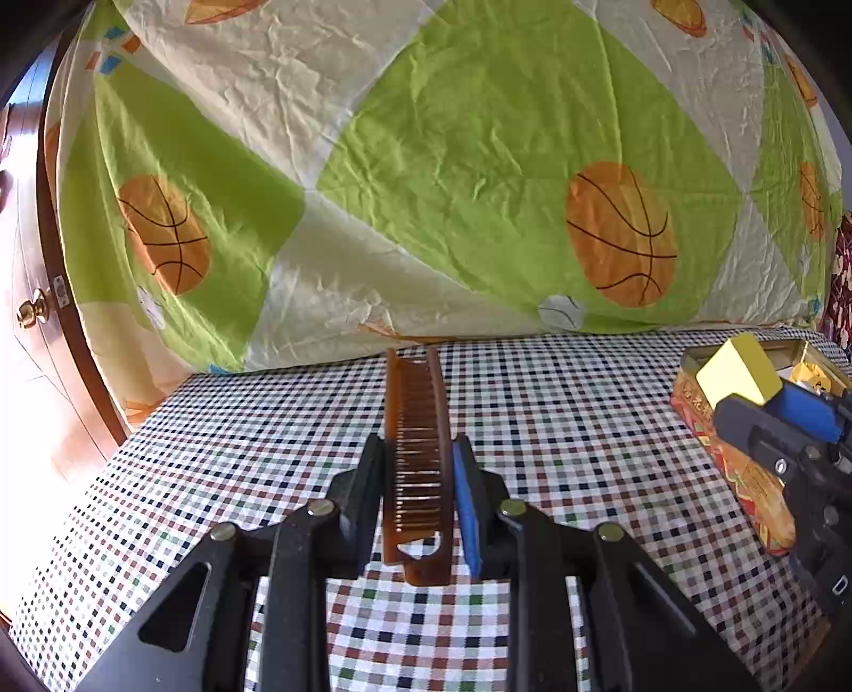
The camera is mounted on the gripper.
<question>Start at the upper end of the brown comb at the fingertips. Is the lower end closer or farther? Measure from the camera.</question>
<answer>closer</answer>
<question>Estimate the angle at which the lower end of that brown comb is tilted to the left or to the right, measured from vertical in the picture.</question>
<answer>0 degrees</answer>
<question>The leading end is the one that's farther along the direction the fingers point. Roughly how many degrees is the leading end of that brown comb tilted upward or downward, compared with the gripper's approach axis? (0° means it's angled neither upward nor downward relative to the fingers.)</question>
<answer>38 degrees upward</answer>
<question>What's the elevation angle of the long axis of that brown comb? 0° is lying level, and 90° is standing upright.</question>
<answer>25 degrees</answer>
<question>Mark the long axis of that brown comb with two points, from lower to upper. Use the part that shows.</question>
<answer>(416, 586) and (418, 348)</answer>
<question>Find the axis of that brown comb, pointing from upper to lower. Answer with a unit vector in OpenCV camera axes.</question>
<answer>x=0.01, y=0.77, z=-0.63</answer>
